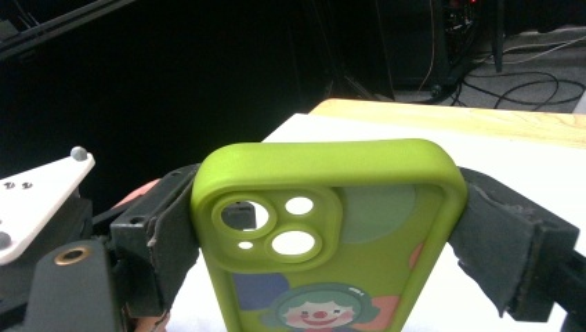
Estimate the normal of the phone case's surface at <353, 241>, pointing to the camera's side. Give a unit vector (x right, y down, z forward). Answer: (0.04, 0.57, -0.82)
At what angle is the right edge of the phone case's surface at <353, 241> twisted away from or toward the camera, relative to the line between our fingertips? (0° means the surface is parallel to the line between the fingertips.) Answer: away from the camera by 2 deg
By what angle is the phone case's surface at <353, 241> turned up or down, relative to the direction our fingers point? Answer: down by 17 deg
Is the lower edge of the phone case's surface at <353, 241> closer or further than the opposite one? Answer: further
